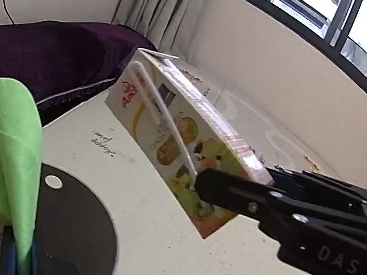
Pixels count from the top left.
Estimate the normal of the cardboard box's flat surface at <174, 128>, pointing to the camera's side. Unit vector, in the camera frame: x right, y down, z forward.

[-0.39, -0.02, -0.92]

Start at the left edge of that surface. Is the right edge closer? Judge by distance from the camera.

Yes

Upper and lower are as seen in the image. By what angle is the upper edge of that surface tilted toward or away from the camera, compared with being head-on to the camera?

2 deg away from the camera

